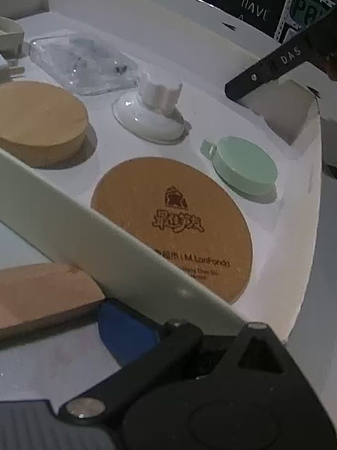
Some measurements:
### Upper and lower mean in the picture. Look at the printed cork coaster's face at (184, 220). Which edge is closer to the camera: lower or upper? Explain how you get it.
Normal (right, down, forward): x=0.38, y=-0.61, z=-0.70
Result: The lower edge.

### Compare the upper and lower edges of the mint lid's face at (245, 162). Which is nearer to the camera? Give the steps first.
Normal (right, down, forward): x=0.34, y=-0.61, z=-0.72
Result: The lower edge.

